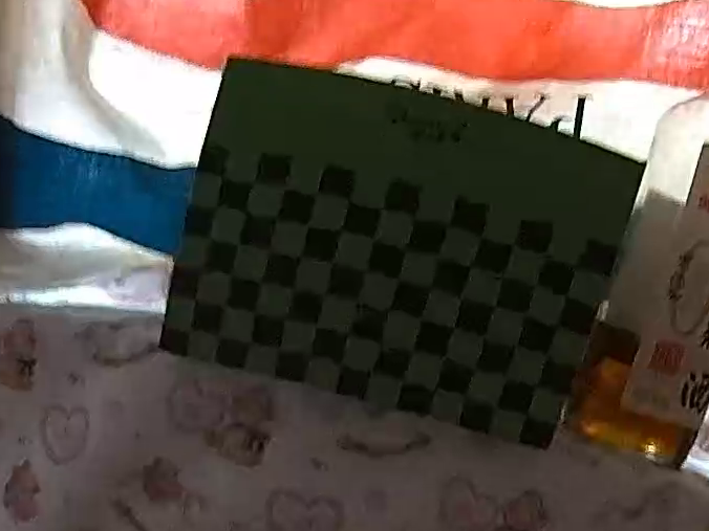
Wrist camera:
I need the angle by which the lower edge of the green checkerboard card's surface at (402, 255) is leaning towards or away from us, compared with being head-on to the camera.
away from us by 2 degrees
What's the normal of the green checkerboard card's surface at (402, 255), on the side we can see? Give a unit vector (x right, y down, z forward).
x=-0.11, y=0.05, z=-0.99
